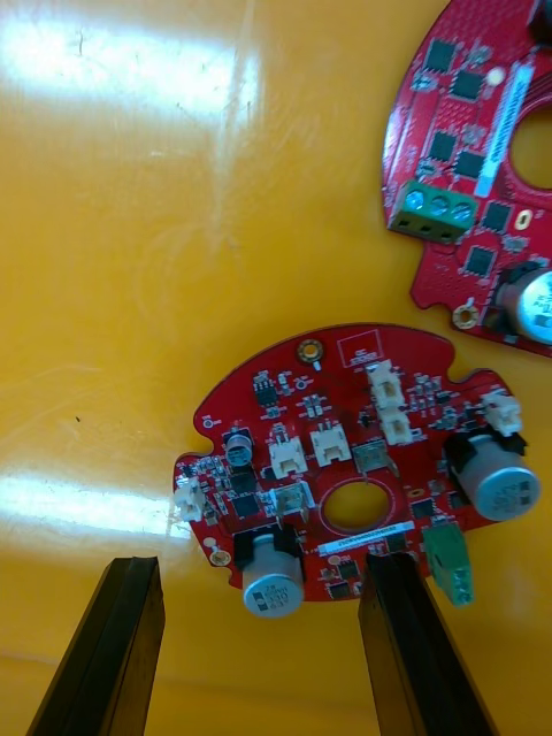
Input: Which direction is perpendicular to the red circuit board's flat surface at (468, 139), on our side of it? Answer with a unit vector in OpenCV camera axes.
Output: (-0.13, 0.24, -0.96)
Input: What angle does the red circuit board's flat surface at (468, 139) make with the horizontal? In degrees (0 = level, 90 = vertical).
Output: 9 deg.
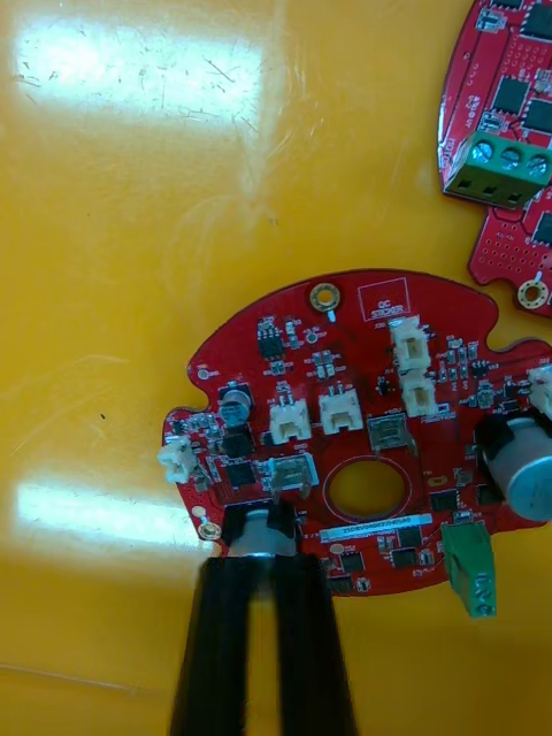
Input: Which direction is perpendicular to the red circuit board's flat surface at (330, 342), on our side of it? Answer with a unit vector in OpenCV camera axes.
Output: (0.00, 0.39, -0.92)
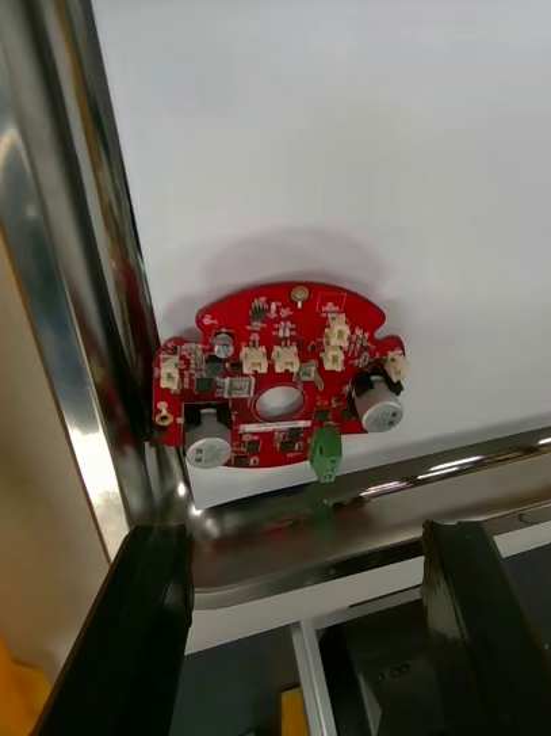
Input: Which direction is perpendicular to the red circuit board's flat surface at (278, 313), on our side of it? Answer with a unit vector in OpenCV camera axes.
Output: (0.19, 0.66, -0.73)
